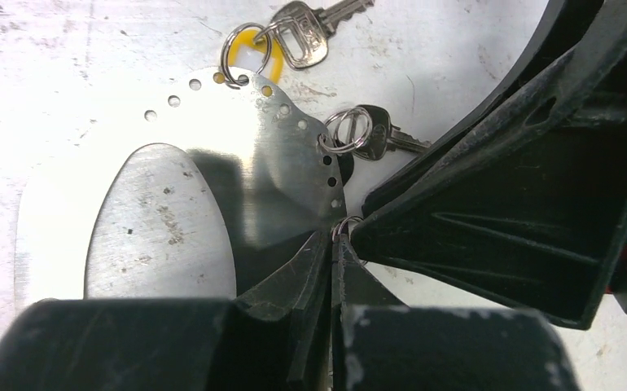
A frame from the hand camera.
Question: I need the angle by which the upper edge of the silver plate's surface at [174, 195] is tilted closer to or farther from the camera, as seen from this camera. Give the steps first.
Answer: Normal (right, down, forward): [0.30, 0.08, -0.95]
Result: closer to the camera by 4°

